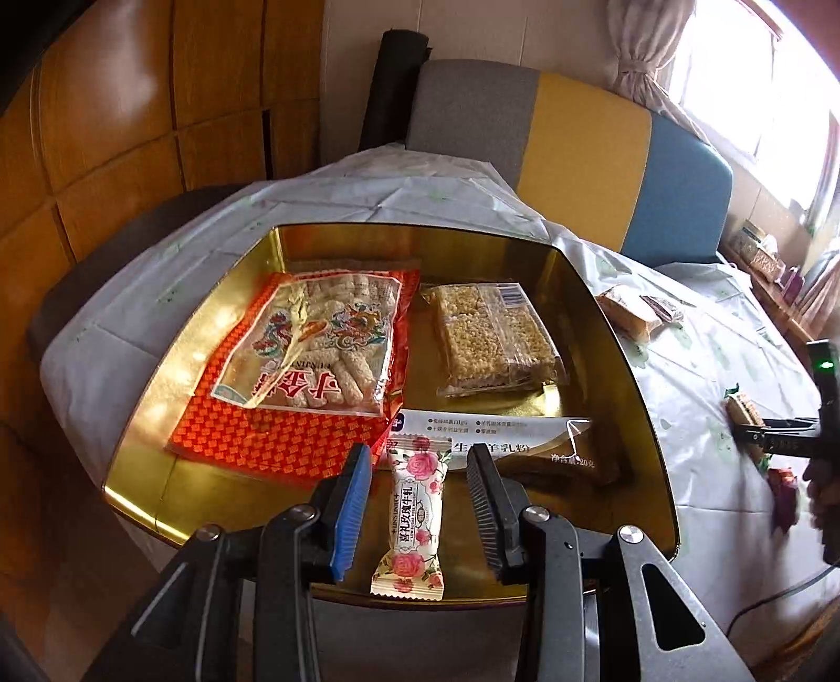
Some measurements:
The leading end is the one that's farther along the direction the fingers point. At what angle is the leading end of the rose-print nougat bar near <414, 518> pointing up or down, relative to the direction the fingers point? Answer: Up by 41°.
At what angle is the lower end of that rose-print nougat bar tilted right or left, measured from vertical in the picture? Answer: Left by 5°.
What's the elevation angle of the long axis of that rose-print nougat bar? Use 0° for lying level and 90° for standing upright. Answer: 8°.
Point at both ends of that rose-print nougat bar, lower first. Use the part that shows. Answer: <407, 599> and <421, 435>
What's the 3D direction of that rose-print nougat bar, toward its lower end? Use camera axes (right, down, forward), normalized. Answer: x=-0.07, y=0.78, z=-0.62
